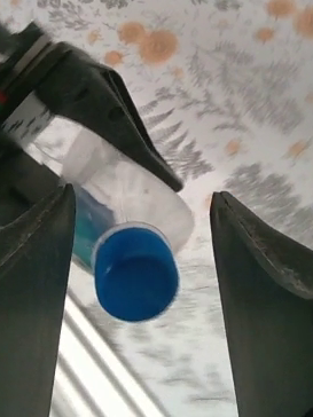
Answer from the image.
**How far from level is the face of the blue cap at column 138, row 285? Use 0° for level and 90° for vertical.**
34 degrees

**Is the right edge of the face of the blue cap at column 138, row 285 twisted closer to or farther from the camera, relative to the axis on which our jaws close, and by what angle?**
1 degree farther from the camera

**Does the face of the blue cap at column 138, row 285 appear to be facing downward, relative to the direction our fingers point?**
no

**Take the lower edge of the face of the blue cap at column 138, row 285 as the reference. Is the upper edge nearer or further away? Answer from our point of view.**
nearer

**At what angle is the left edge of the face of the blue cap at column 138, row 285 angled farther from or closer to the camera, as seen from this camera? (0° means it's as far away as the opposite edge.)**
0 degrees

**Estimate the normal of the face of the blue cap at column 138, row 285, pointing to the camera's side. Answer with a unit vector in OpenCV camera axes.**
(0.03, 0.30, -0.95)

